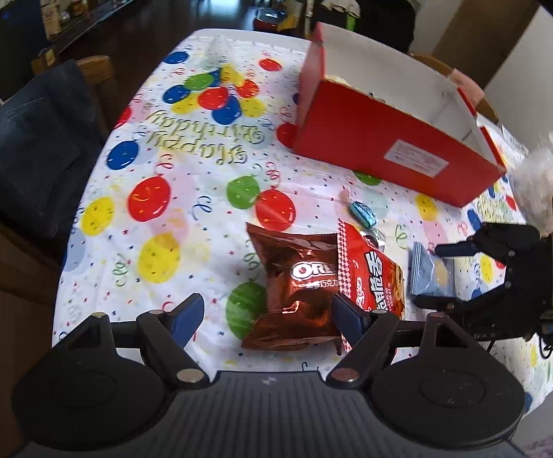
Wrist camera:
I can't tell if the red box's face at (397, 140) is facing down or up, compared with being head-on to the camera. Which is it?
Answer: down
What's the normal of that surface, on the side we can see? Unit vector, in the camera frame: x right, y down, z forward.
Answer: x=-0.14, y=0.89, z=-0.42
